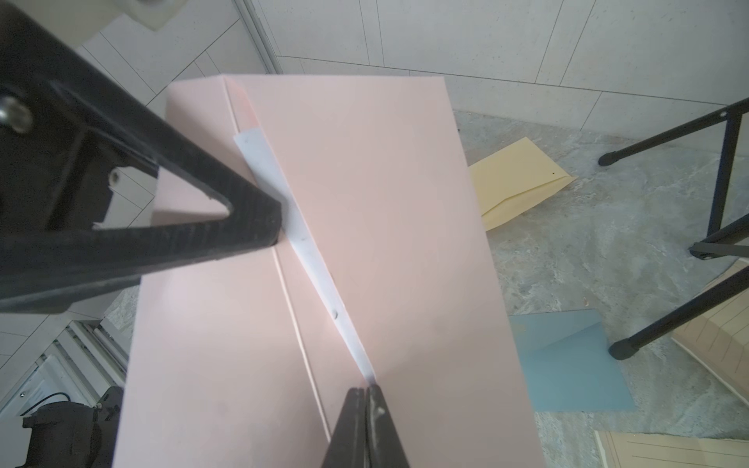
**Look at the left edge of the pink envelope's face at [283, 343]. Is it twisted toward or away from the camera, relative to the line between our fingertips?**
toward the camera

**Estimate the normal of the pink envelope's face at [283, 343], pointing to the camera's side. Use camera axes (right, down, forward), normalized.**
x=0.27, y=-0.27, z=-0.92

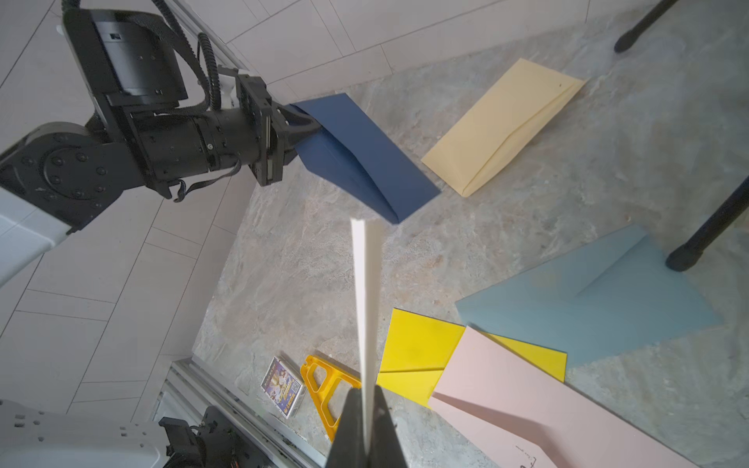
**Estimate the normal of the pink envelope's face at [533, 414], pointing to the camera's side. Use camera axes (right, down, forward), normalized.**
x=-0.45, y=-0.35, z=-0.82

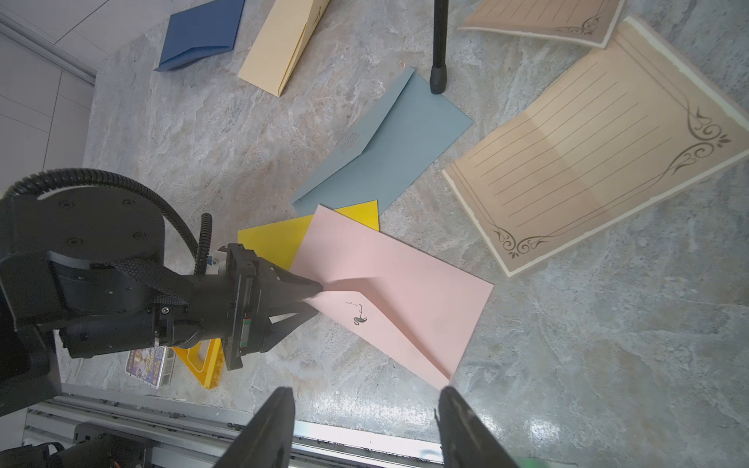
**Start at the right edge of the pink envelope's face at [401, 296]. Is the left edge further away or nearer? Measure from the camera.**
further away

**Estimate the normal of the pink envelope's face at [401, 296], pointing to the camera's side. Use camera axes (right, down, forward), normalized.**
x=-0.32, y=-0.20, z=-0.93

